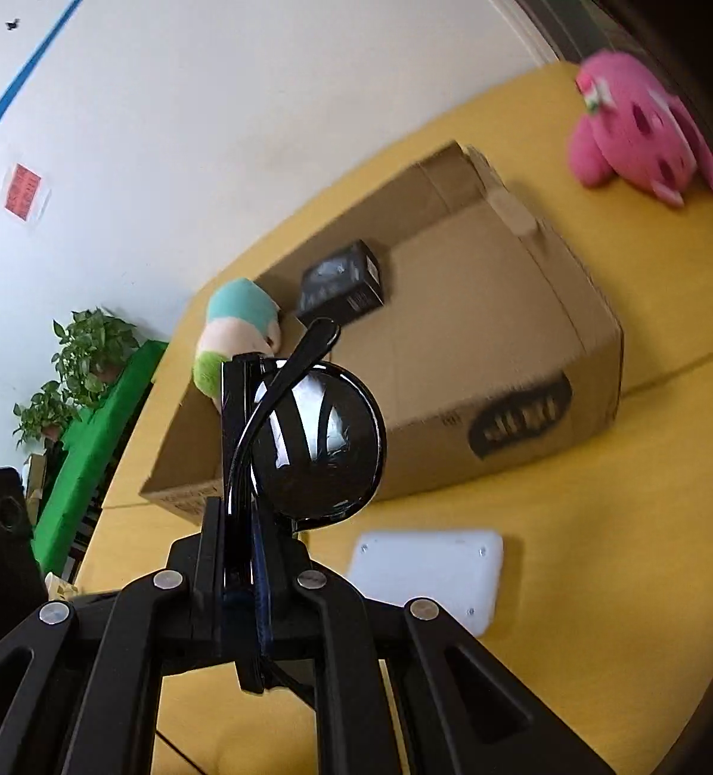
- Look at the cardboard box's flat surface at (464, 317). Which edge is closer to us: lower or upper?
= the lower edge
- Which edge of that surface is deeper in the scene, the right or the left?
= the left edge
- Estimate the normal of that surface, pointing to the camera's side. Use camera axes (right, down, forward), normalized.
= x=-0.56, y=-0.53, z=-0.63
